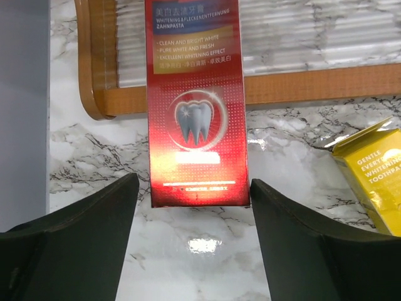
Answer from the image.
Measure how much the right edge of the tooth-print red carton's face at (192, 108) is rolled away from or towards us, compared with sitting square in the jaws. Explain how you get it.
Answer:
Normal (right, down, forward): [-0.16, -0.04, -0.99]
Line between the fingertips: [1.00, 0.00, -0.01]
Result: 9 degrees towards us
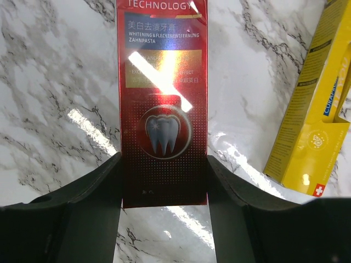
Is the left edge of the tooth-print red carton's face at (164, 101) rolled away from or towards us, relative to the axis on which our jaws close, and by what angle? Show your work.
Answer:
Normal (right, down, forward): [0.12, 0.08, -0.99]
Line between the fingertips: [1.00, 0.00, -0.01]
Result: 7 degrees towards us
